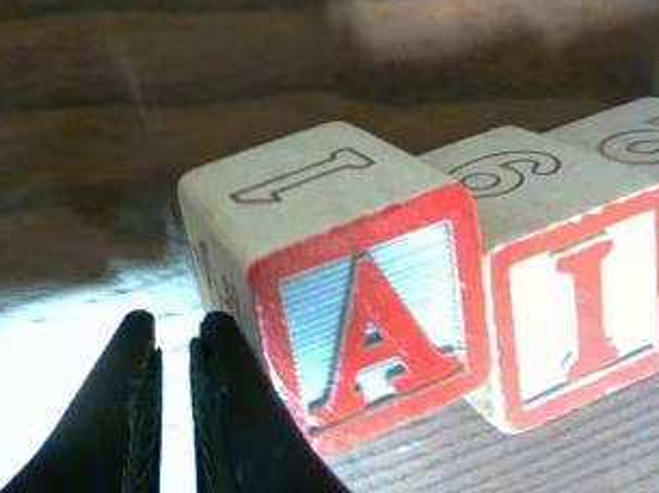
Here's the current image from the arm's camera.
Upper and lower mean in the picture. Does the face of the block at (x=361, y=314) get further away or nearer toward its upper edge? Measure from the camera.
nearer
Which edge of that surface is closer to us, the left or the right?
the left edge
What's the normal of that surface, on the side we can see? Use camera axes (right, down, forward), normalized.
x=0.43, y=0.36, z=-0.83
